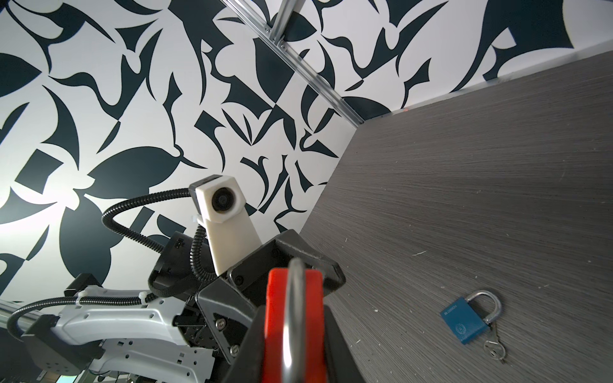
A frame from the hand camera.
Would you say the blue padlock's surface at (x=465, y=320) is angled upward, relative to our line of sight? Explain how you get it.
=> Normal (right, down, forward): [-0.76, -0.52, -0.39]
Result: Yes
